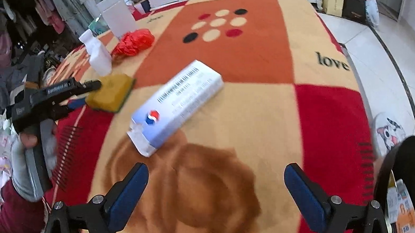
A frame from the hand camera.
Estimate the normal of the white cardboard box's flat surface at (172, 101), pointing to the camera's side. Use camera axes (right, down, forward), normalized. (-0.17, -0.45, -0.88)
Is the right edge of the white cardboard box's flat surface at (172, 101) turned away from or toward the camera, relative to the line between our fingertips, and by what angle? Toward by 9 deg.
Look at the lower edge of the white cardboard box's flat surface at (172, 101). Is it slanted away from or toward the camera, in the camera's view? Toward.
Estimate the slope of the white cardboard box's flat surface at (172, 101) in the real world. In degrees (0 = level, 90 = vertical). 7 deg.
